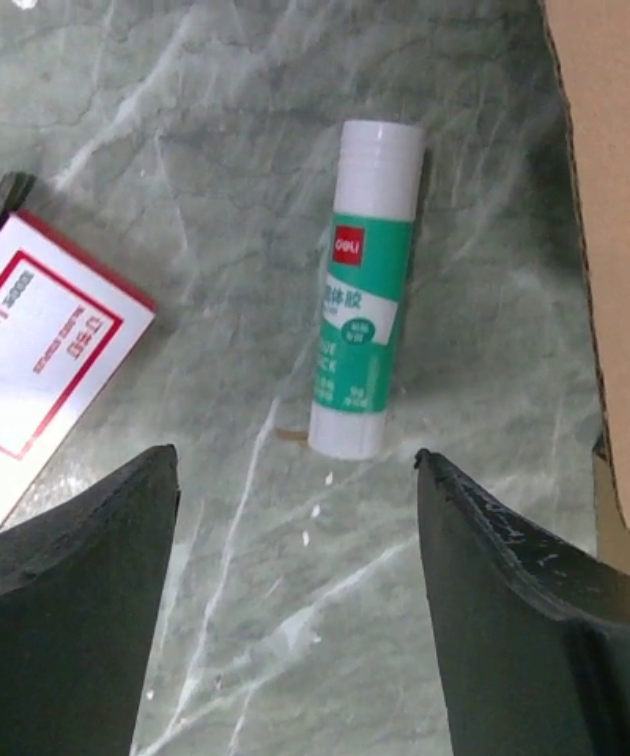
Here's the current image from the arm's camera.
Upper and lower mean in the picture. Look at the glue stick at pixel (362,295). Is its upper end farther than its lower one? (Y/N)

N

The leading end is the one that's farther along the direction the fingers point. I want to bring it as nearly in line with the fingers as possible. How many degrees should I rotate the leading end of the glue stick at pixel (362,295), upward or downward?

Turn it 54 deg downward

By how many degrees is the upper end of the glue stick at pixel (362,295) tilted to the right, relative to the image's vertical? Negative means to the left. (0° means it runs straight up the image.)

7

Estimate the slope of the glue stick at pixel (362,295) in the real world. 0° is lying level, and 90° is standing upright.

0 deg

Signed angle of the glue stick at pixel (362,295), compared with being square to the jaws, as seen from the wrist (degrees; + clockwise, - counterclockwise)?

7

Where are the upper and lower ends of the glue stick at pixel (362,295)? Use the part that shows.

(384,121) and (342,459)

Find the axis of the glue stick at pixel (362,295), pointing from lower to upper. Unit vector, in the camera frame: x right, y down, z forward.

[0.10, -0.96, -0.26]

